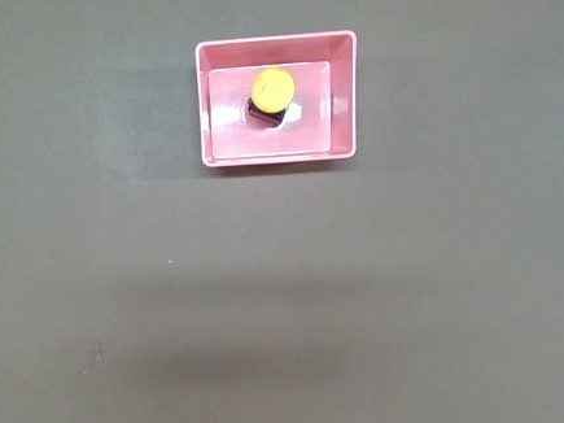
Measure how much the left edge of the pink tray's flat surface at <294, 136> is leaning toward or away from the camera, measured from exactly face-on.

8 degrees toward

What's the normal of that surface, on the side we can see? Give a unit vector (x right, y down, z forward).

[0.12, 0.07, -0.99]

